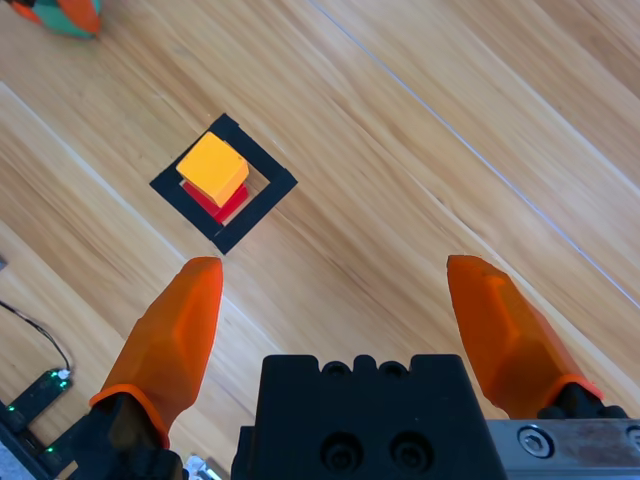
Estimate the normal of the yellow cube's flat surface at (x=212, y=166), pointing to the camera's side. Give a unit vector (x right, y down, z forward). [0.07, -0.13, -0.99]
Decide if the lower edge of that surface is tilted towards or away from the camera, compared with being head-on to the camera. Towards
